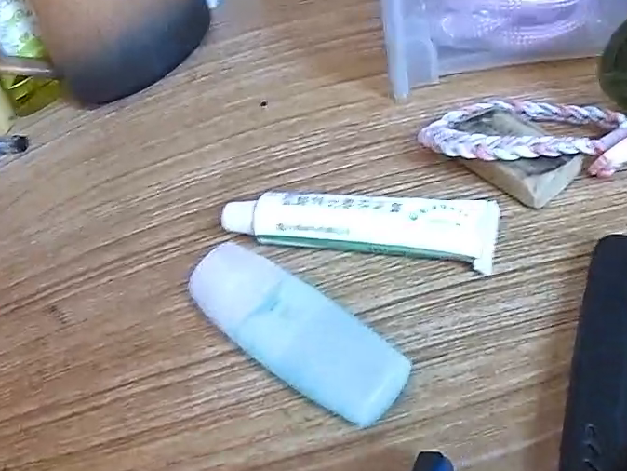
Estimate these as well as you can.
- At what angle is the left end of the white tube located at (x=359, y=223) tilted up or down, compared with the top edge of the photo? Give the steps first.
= Ends: left (x=221, y=215); right (x=497, y=235)
Result: 4 deg up
